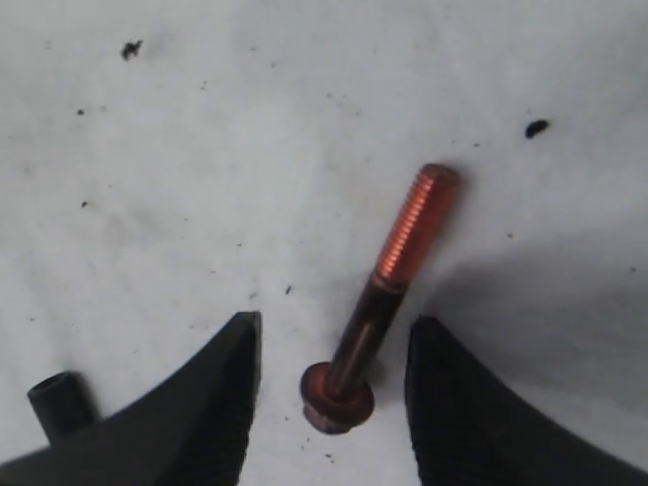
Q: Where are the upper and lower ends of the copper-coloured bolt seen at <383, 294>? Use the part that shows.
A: <445, 166> and <318, 429>
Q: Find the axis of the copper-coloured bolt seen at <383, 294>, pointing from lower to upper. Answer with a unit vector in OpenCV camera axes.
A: [0.33, -0.83, -0.45]
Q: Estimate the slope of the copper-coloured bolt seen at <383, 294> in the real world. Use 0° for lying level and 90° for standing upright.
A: 3°.
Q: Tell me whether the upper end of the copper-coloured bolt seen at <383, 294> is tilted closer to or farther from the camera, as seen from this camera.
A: Closer to the camera.
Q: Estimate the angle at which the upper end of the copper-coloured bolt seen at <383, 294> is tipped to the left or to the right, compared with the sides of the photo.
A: 26° to the right.
